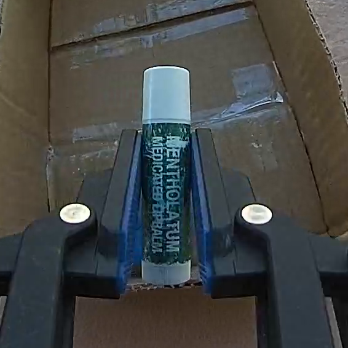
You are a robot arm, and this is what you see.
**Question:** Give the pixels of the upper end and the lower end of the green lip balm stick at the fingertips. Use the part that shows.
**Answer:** (166,65) and (168,286)

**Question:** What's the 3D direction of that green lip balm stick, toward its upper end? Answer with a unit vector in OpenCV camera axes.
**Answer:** (-0.01, -1.00, -0.04)

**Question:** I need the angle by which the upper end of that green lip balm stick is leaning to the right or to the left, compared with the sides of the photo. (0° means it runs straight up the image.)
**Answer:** 0°

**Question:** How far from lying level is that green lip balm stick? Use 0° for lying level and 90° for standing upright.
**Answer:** 16°

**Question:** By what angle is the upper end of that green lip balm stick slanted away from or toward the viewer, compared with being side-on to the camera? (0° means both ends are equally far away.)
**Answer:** 3° toward

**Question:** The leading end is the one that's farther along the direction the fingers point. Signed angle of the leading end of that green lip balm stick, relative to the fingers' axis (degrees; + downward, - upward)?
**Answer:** -58

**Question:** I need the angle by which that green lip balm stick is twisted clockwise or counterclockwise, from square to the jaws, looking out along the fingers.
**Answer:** 1° CCW

